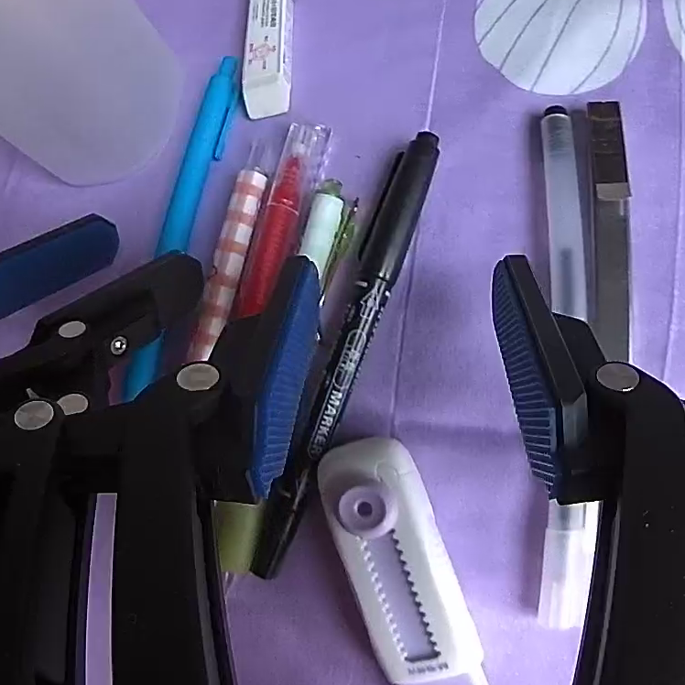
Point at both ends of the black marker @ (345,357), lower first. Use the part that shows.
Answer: (258,576) and (430,132)
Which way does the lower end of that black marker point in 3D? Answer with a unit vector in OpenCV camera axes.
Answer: (-0.36, 0.93, -0.01)
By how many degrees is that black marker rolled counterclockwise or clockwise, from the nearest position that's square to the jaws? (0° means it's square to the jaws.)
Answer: Clockwise by 25 degrees.
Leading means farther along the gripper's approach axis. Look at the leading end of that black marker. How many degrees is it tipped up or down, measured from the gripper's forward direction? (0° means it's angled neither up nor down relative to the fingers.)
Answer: Up by 50 degrees.
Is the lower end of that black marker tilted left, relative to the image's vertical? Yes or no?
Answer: Yes.
